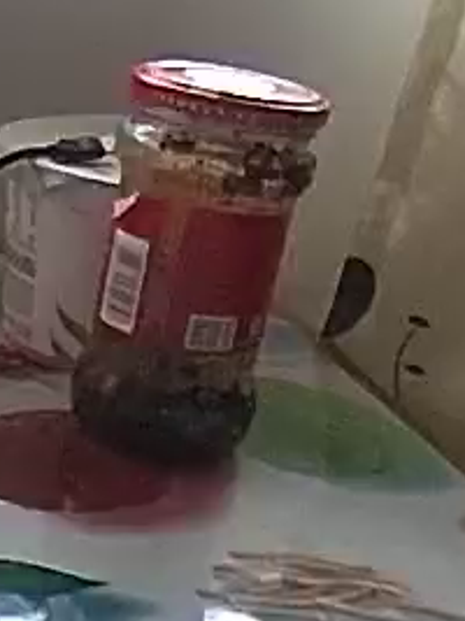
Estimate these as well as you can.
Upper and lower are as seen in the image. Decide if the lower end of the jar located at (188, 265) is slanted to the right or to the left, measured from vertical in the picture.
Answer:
To the left
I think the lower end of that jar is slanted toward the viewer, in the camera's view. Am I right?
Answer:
No
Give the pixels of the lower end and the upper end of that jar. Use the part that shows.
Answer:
(139, 465) and (242, 67)
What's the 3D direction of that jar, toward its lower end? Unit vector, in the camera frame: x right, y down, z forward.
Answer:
[-0.24, 0.92, 0.31]
